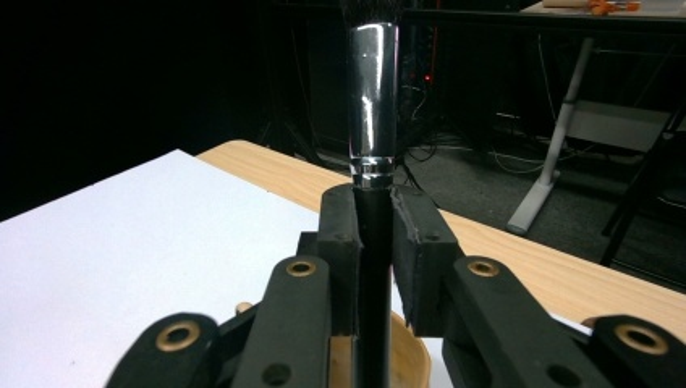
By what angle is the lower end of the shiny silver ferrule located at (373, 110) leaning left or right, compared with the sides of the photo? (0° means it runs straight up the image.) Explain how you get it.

Ends: lower (372, 188); upper (374, 24)
Result: 1 degree left.

